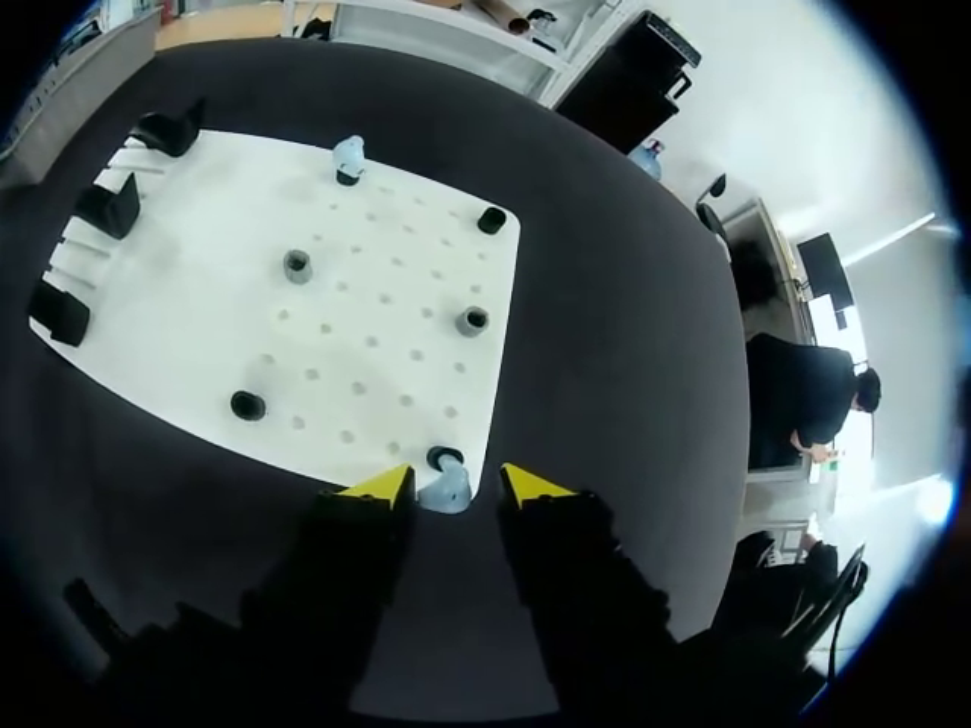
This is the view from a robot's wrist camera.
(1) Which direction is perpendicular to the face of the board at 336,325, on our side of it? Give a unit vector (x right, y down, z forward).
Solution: (0.43, -0.19, -0.88)
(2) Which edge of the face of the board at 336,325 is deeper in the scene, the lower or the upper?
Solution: The upper edge
